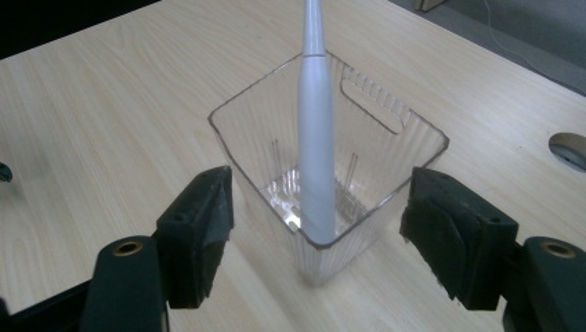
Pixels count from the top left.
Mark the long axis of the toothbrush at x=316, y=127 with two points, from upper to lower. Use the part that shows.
x=313, y=0 and x=318, y=244
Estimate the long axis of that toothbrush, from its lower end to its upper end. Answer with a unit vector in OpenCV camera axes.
[-0.03, -0.99, -0.13]
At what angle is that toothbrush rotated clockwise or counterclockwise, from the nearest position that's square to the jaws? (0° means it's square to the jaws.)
counterclockwise by 2°
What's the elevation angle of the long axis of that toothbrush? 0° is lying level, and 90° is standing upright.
42°
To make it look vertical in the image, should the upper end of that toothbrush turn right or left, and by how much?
turn it right by 1°
